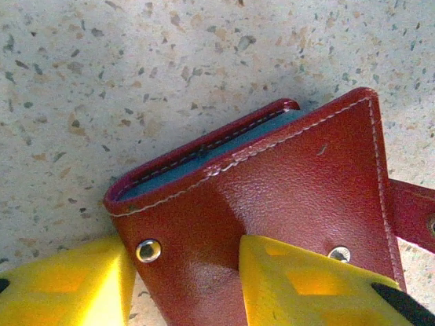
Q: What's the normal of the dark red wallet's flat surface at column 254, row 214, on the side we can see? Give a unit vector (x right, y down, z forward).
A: (0.38, 0.32, -0.87)
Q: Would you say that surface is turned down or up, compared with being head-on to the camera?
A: Down.
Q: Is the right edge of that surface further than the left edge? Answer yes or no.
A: Yes.
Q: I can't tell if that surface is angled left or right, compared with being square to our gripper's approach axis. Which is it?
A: Right.
